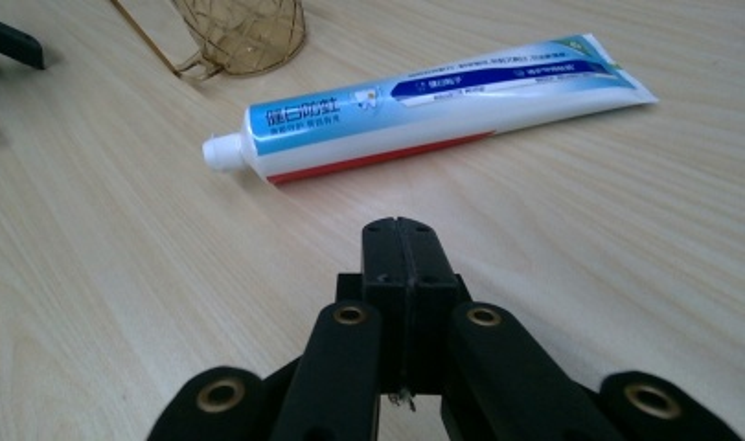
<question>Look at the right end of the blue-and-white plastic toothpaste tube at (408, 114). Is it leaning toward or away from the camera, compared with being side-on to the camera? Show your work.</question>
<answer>Ends: right (654, 57); left (206, 162)
Axis, left to right (right, down, forward): (0.97, -0.24, 0.08)
Result: away</answer>
